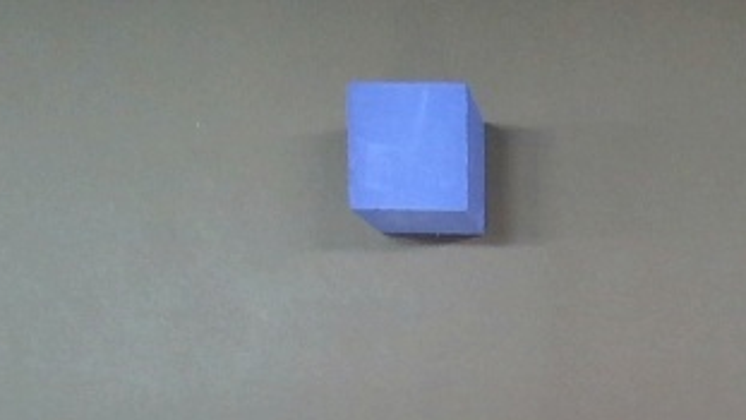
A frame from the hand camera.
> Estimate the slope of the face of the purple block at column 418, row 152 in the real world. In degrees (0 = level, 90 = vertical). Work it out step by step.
Normal (right, down, forward): x=-0.20, y=-0.12, z=-0.97
Up: x=-0.24, y=-0.20, z=-0.95
Result: 5°
